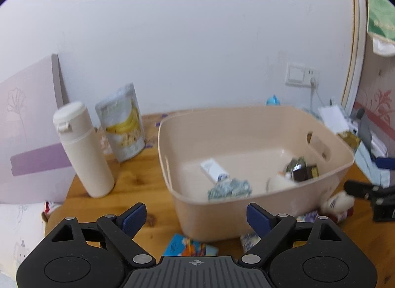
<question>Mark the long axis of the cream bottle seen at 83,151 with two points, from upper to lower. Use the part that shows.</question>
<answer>66,104 and 105,196</answer>
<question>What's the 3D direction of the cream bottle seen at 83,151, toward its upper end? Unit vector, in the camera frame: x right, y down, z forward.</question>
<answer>(-0.01, -0.82, -0.57)</answer>
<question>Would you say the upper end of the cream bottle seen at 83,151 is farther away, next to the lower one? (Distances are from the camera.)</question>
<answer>no</answer>
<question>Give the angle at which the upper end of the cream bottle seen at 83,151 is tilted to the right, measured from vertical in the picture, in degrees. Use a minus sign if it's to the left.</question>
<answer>-23</answer>
